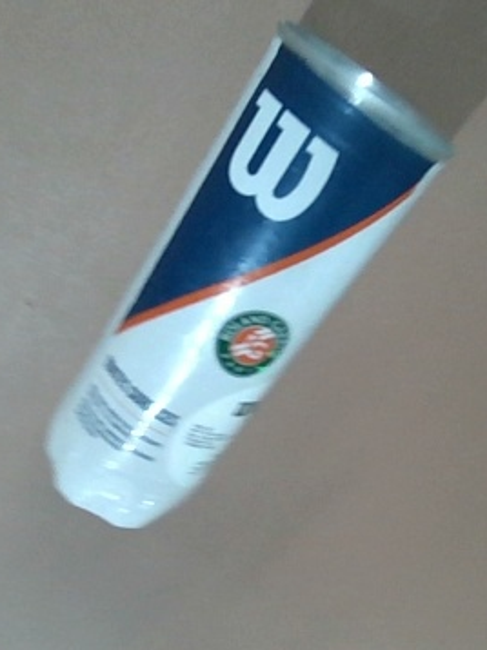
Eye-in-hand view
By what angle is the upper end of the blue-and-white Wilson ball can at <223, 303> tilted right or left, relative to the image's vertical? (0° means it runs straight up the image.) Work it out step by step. Ends: upper <366, 70>; lower <93, 515>
Result: right by 32 degrees
